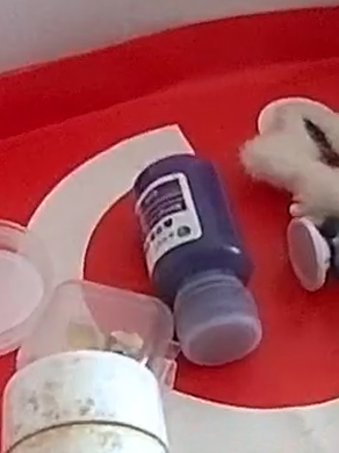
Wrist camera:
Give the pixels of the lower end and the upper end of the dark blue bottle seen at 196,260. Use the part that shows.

227,364 and 165,156

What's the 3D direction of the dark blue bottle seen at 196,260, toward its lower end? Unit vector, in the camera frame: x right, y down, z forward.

x=0.22, y=0.80, z=-0.56

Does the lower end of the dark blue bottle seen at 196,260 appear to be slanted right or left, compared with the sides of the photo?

right

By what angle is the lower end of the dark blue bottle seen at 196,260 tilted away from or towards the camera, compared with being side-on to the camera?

32° towards

